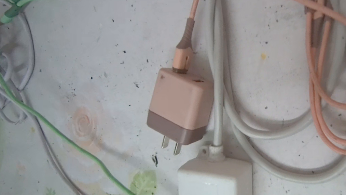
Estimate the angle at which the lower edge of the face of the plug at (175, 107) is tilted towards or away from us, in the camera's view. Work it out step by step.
Normal (right, down, forward): [-0.66, 0.07, -0.75]
Result: 8° away
